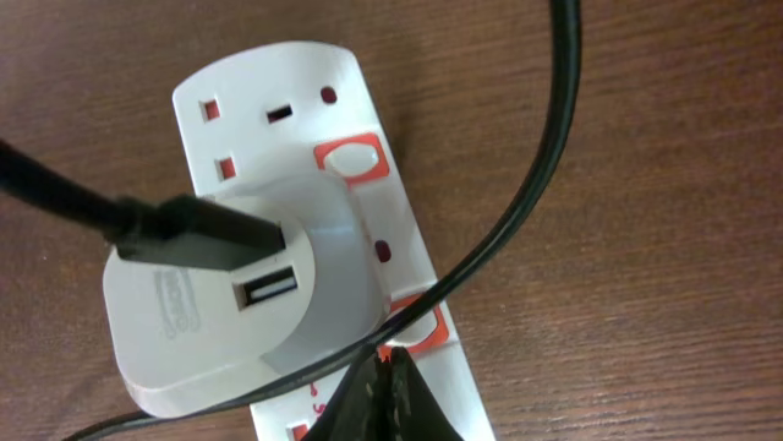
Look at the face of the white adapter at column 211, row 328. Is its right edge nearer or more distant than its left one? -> nearer
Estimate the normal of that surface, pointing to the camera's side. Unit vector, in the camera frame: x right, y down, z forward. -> x=-0.11, y=-0.16, z=-0.98
